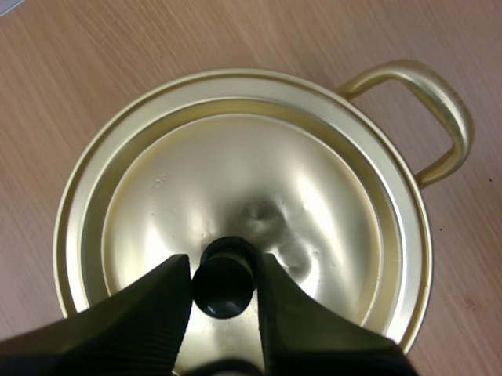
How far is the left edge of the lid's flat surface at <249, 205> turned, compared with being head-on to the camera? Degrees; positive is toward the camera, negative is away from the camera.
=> -6
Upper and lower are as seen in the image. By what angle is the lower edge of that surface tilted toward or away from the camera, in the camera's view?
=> Away by 8 degrees
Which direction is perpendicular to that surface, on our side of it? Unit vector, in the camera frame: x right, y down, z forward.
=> x=-0.10, y=0.08, z=-0.99
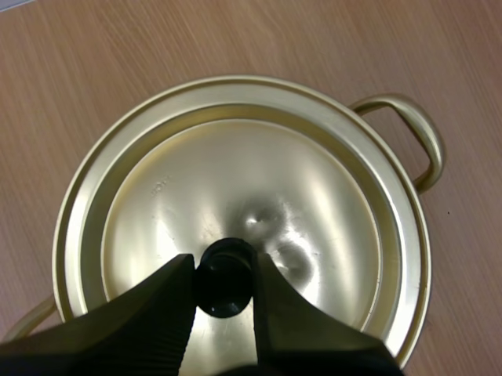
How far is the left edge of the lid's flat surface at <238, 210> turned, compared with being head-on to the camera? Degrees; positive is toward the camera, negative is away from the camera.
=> -4
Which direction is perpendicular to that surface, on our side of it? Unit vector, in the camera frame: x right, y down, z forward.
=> x=-0.03, y=-0.03, z=-1.00
